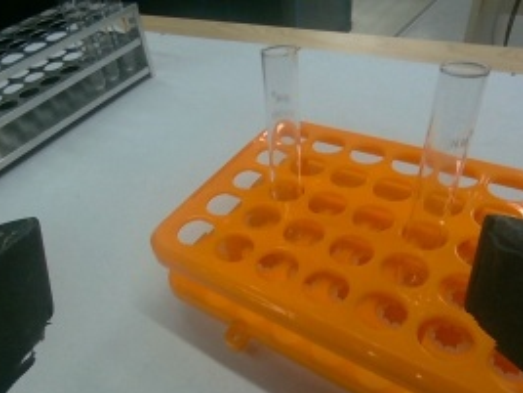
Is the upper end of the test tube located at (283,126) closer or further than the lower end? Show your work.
Ends: upper (278,45); lower (287,200)
Axis, lower to upper (right, down, forward): [-0.09, -0.77, -0.63]
Result: closer
